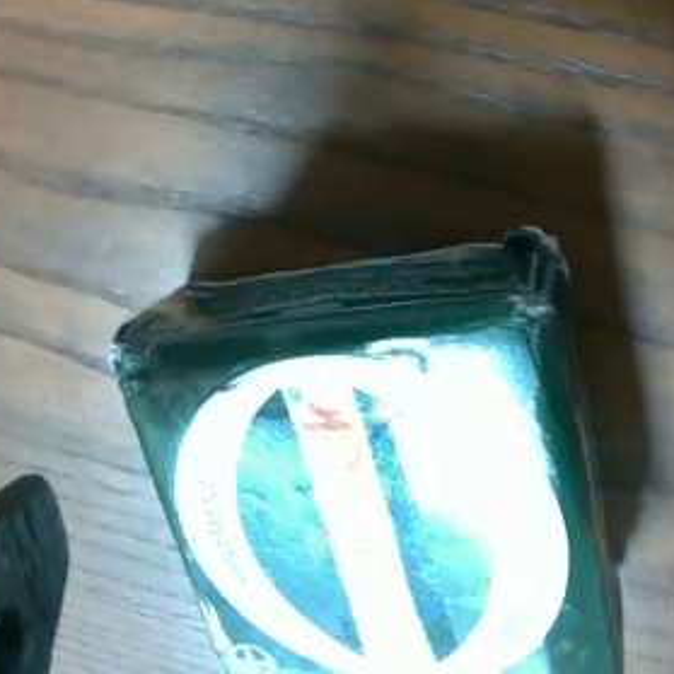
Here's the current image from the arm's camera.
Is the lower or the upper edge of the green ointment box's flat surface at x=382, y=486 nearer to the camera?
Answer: upper
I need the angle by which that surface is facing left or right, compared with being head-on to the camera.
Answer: left by 13°
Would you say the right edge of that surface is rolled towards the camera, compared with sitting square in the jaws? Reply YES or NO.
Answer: YES
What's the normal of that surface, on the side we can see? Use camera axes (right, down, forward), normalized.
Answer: x=-0.23, y=0.41, z=-0.88
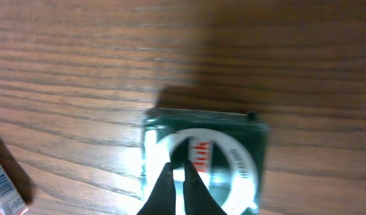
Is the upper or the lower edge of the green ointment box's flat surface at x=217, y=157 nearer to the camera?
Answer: upper
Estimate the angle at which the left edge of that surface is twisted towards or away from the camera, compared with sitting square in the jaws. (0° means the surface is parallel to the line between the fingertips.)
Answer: away by 7°
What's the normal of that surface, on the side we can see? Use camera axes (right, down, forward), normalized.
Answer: x=-0.08, y=0.14, z=-0.99
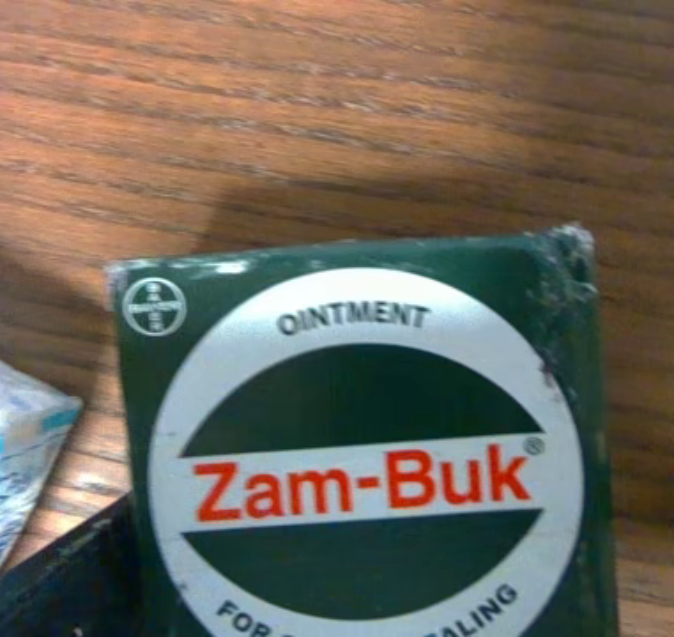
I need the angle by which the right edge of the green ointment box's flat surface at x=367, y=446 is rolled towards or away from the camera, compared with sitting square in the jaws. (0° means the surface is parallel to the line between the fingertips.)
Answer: towards by 1°
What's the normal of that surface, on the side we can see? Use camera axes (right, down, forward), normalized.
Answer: x=-0.13, y=0.04, z=-0.99
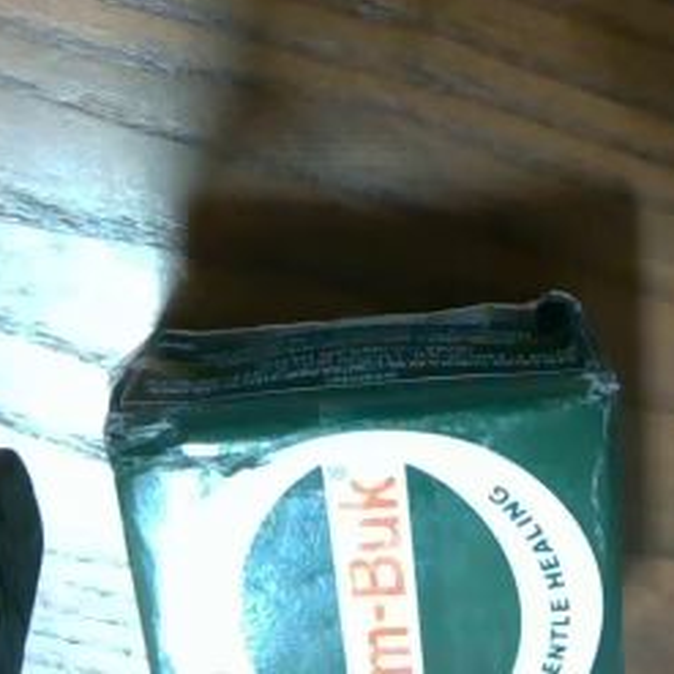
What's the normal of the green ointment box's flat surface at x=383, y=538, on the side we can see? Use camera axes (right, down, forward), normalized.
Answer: x=-0.03, y=0.43, z=-0.90
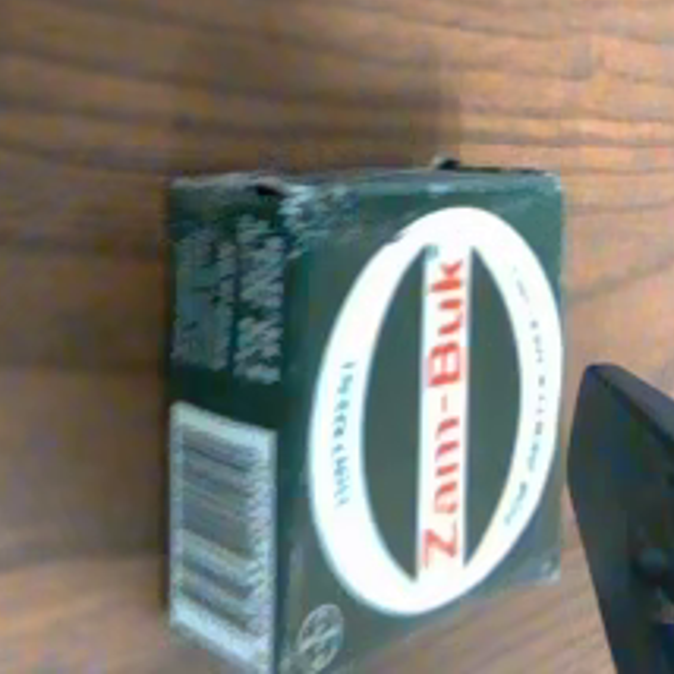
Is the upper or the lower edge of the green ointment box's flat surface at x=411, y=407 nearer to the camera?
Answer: upper
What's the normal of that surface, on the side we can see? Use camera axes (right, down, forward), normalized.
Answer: x=0.69, y=0.18, z=-0.70
